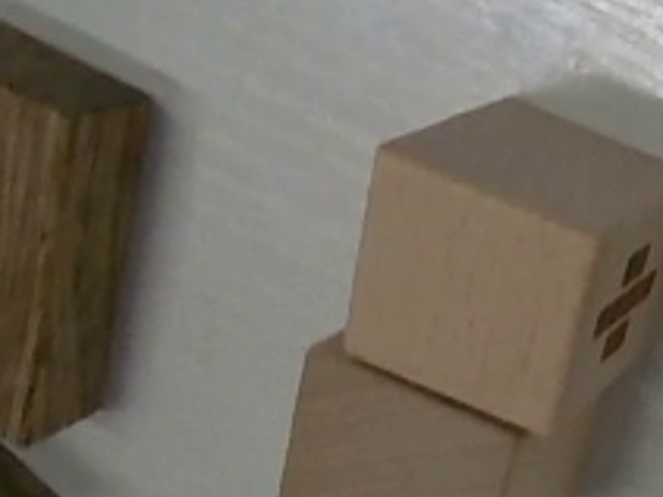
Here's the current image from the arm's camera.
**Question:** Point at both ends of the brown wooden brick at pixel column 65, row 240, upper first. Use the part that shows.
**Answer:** column 77, row 37 and column 53, row 441

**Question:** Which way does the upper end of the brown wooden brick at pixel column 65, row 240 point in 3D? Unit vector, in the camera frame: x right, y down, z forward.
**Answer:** (0.14, -0.86, -0.49)

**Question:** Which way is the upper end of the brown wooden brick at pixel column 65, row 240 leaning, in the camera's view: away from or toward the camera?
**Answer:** Toward the camera.

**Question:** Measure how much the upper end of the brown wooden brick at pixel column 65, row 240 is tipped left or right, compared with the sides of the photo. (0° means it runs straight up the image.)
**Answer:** 3 deg right.

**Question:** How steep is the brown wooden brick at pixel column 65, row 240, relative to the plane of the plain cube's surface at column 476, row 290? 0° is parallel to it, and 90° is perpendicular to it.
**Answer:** 2 deg.

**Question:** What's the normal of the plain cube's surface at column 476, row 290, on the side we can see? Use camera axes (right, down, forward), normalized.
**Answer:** (-0.58, 0.29, -0.76)

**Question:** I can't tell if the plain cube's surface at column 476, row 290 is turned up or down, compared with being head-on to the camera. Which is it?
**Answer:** Down.

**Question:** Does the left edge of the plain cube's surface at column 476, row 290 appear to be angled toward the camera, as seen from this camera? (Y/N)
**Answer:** N

